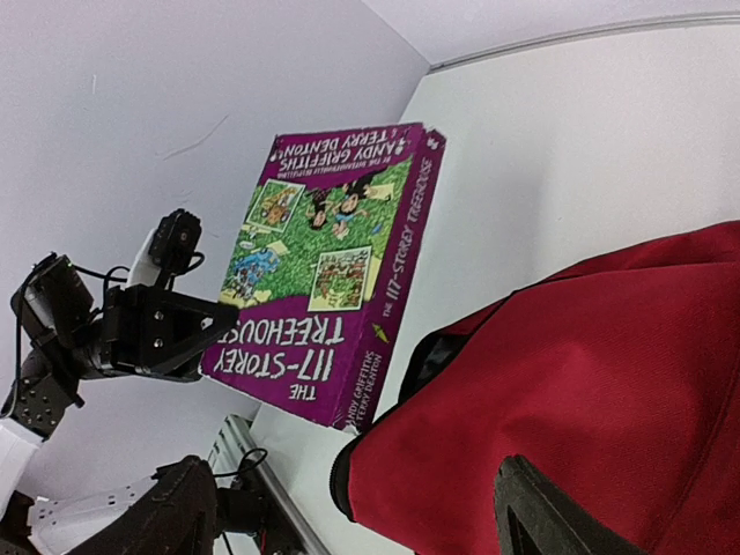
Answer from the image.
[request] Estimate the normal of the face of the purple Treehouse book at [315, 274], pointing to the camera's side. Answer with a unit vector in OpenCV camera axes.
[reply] x=-0.47, y=-0.36, z=-0.80
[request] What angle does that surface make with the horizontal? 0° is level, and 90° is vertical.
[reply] 19 deg
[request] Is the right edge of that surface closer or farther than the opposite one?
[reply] closer
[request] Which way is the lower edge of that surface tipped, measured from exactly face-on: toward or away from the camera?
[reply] toward
